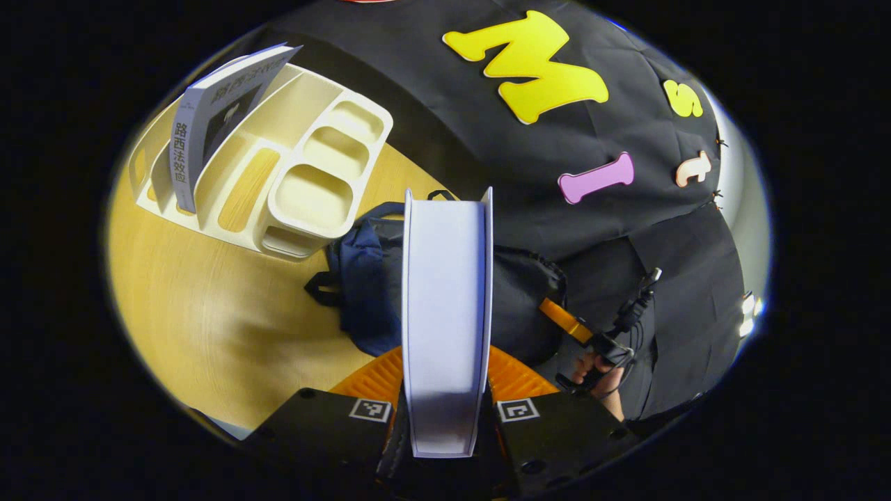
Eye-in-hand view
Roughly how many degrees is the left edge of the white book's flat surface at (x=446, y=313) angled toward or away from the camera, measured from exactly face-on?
2 degrees toward.
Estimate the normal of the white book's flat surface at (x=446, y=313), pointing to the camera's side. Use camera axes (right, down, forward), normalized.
(0.03, -0.13, -0.99)
